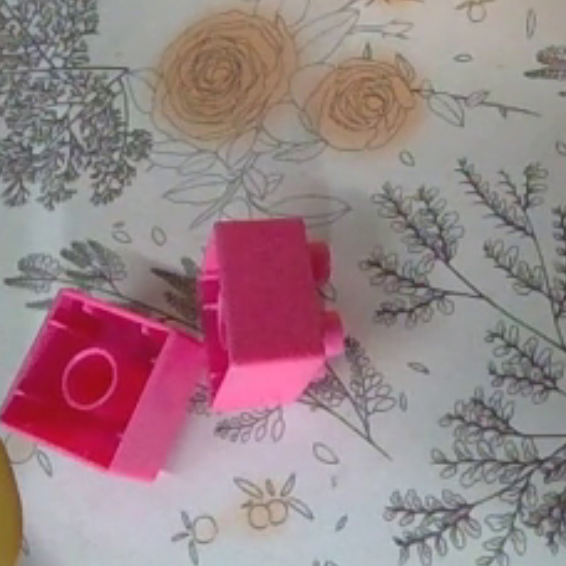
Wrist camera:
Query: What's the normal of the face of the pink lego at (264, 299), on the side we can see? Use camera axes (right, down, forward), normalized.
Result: [0.17, -0.36, -0.92]
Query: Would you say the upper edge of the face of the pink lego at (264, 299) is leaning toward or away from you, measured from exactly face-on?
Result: Away.
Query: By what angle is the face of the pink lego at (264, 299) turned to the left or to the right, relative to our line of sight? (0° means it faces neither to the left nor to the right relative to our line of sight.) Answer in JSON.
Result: {"direction": "right", "degrees": 9}
